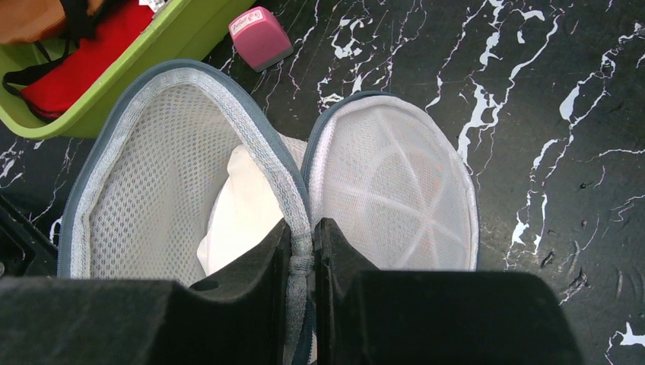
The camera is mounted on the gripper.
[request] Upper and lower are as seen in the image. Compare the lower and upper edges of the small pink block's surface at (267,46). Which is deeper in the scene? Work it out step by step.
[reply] Normal (right, down, forward): [0.37, 0.86, -0.35]
Result: the lower edge
